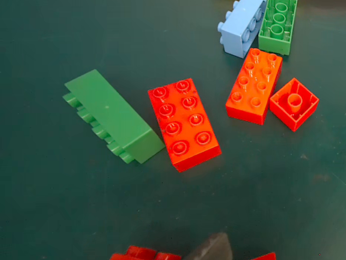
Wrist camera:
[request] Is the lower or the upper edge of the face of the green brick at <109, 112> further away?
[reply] The upper edge.
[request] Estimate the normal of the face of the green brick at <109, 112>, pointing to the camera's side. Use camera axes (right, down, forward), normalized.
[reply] (-0.26, -0.40, -0.88)
